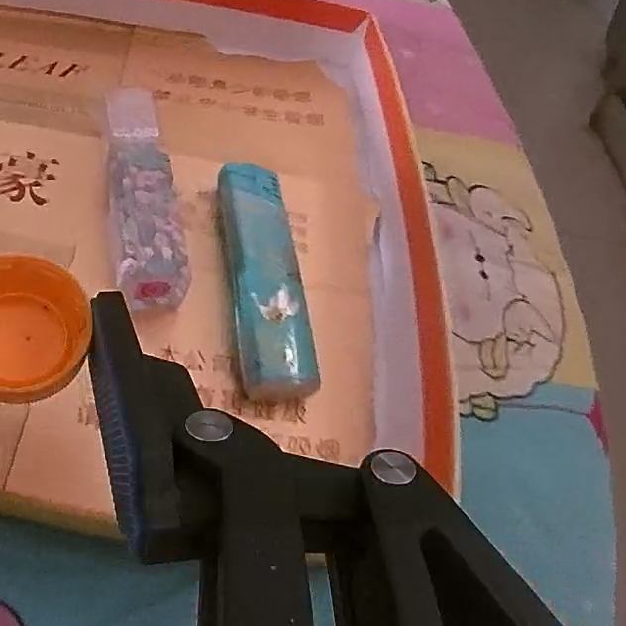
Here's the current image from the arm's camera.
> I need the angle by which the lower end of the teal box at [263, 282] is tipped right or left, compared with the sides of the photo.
right by 10 degrees
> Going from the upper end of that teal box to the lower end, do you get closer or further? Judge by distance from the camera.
closer
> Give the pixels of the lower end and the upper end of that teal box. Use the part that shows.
[282, 403] and [238, 161]
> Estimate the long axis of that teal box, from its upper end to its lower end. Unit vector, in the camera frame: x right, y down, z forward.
(0.21, 0.89, -0.41)
